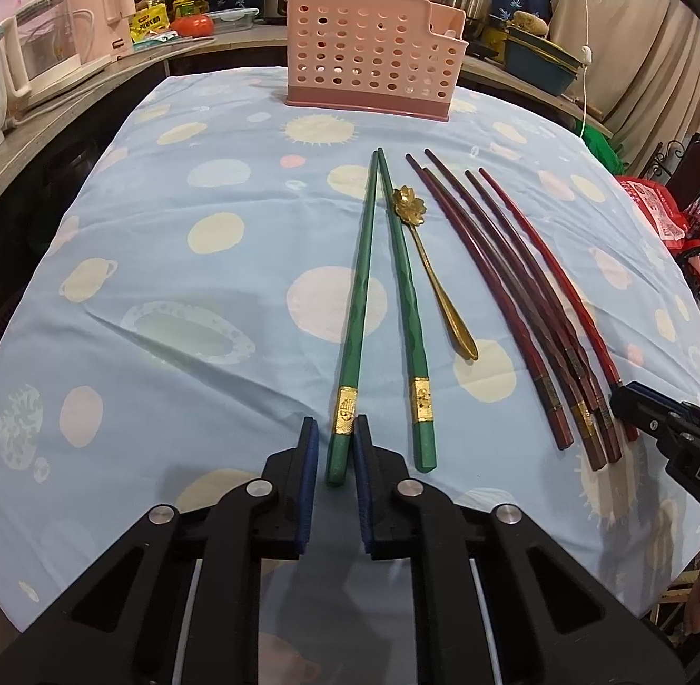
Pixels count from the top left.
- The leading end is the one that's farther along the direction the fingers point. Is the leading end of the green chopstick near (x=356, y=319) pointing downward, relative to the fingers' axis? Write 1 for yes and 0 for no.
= 0
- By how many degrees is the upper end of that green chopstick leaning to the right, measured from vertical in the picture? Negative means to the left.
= 7
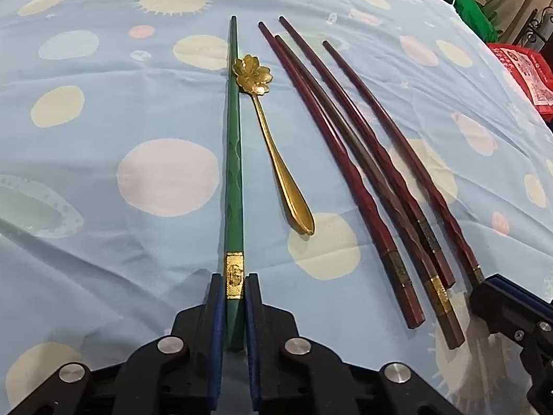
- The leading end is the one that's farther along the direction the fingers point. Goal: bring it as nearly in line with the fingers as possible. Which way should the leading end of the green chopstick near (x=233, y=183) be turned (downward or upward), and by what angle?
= turn it downward by 43°
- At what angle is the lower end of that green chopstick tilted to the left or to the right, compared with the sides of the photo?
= 0°
